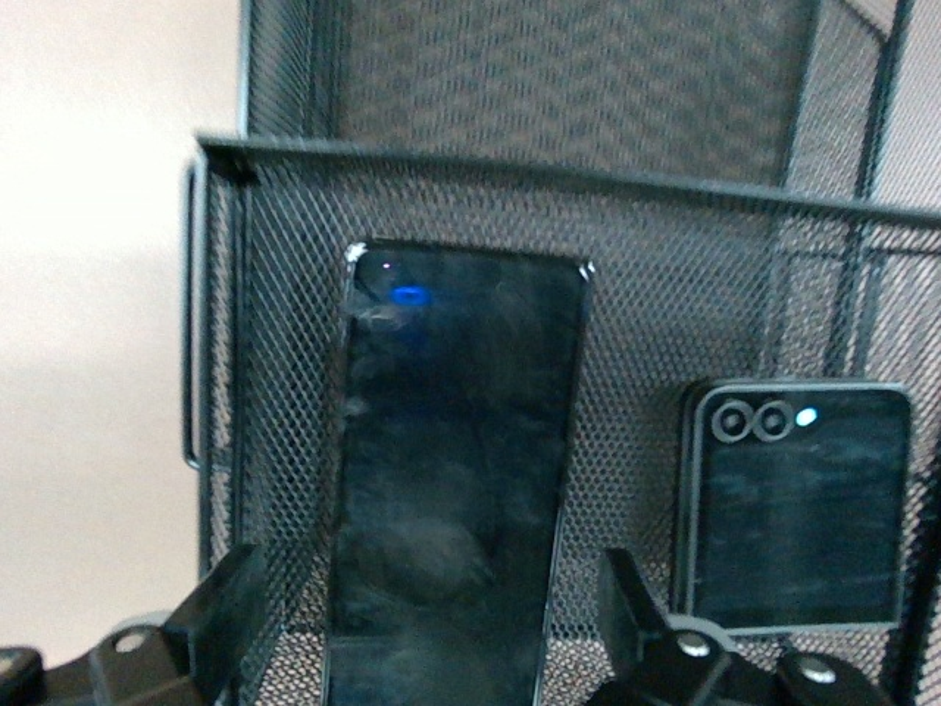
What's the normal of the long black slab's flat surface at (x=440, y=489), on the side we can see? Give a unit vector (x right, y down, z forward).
x=0.07, y=0.14, z=-0.99
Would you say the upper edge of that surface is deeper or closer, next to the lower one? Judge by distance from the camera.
closer
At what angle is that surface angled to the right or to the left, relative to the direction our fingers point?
4 deg to the right
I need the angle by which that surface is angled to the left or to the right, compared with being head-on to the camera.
1 deg to the right
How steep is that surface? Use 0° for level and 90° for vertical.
0 deg
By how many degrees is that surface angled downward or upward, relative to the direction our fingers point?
2 deg downward
